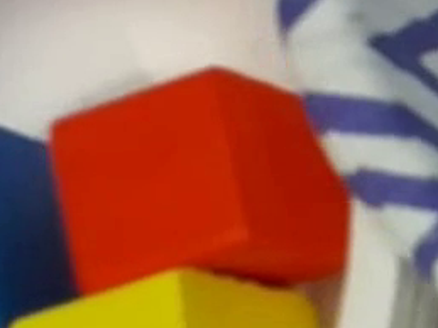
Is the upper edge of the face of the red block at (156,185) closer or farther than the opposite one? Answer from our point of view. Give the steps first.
Normal (right, down, forward): [-0.66, -0.21, -0.72]
Result: farther

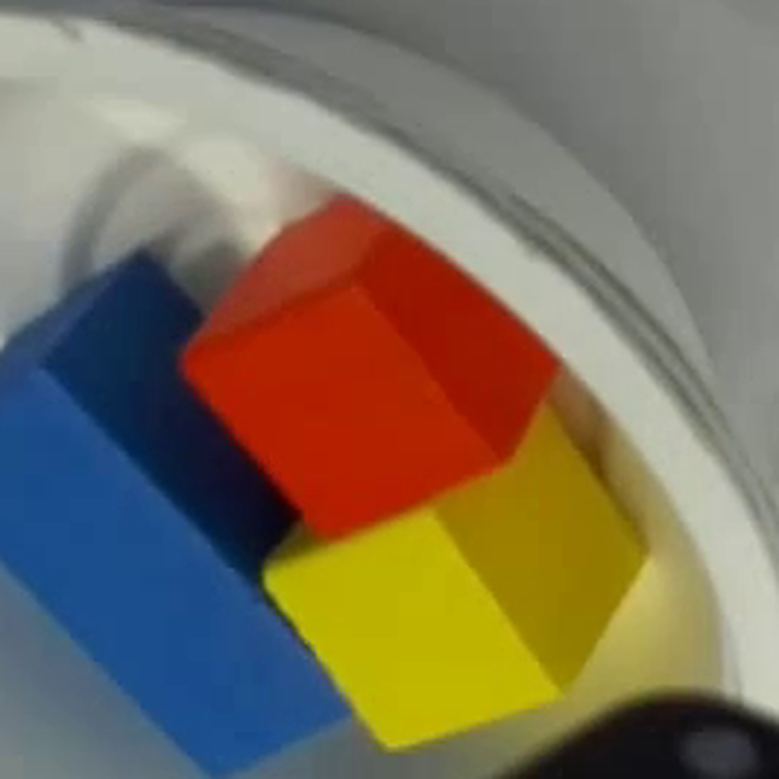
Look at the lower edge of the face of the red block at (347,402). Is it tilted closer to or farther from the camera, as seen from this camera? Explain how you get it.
Normal (right, down, forward): [-0.33, 0.54, -0.77]
Result: farther

